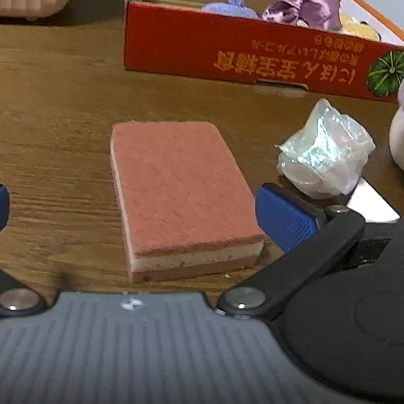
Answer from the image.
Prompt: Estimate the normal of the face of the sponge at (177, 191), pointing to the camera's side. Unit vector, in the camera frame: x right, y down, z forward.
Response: [0.19, -0.66, -0.72]

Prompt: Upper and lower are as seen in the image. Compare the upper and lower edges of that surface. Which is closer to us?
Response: lower

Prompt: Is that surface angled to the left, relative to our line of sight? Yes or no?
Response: no

